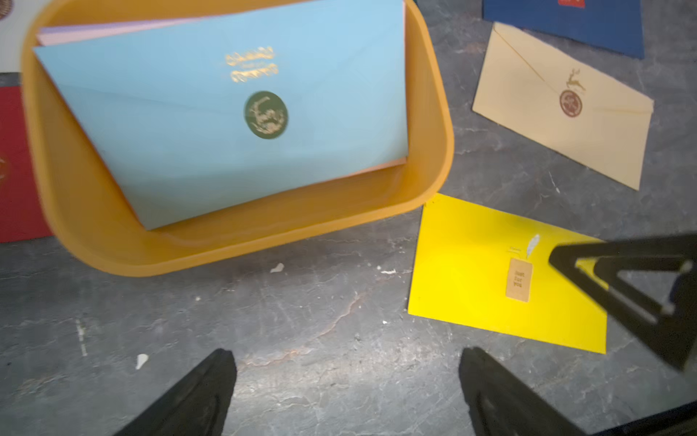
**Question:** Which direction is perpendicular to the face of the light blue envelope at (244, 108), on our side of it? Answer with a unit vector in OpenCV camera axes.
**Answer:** (0.28, 0.43, -0.86)

